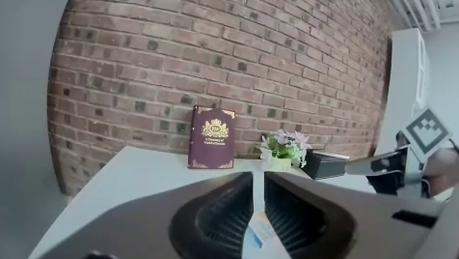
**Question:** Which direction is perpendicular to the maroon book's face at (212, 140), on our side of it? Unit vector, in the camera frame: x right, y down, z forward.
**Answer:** [0.33, -0.11, -0.94]

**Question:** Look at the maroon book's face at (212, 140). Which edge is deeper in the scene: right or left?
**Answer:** The right edge

